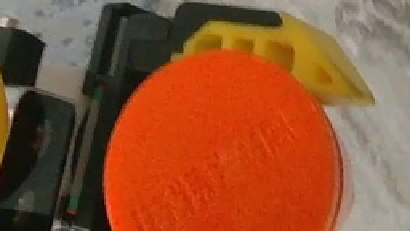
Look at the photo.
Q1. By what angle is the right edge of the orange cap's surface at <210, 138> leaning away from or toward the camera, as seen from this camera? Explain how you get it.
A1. Normal (right, down, forward): [-0.15, -0.02, -0.99]
Result: 8° toward

